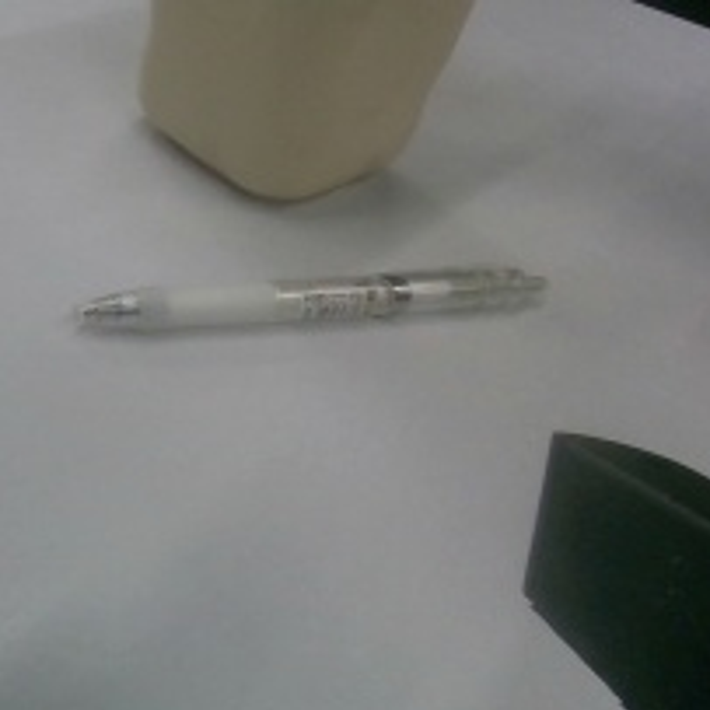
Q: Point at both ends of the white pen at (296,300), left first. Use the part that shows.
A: (78,316) and (543,282)
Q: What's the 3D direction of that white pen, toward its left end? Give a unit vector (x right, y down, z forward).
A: [-0.83, 0.08, -0.55]
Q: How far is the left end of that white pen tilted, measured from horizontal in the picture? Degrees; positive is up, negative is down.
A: -4
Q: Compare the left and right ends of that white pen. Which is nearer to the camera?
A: left
